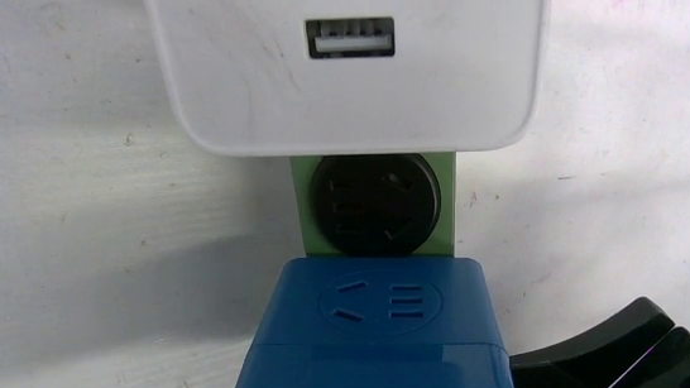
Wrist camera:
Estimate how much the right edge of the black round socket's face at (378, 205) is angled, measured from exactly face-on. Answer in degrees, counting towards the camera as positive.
1
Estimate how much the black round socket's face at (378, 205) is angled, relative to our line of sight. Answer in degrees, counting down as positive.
23
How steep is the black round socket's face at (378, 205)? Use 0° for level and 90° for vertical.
32 deg
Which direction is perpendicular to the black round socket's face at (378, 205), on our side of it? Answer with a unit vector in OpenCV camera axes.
[-0.07, 0.37, -0.92]
